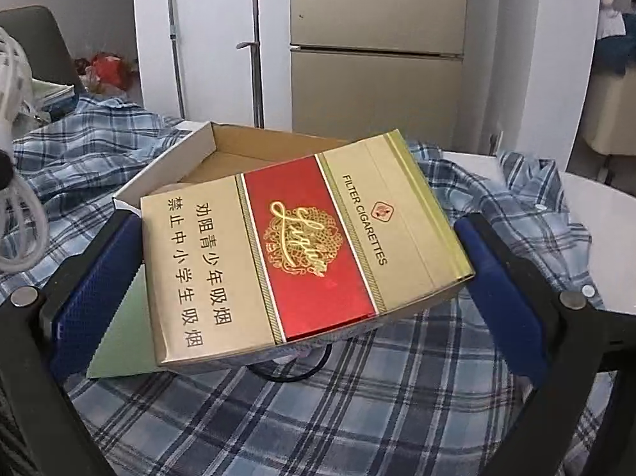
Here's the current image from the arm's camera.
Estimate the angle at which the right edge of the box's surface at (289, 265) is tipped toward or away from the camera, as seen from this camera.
toward the camera by 7 degrees
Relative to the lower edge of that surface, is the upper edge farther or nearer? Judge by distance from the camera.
farther
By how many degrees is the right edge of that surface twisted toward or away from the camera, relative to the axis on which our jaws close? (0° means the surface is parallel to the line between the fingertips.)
toward the camera by 6 degrees
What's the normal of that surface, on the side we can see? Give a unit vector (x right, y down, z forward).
(-0.05, -0.39, -0.92)
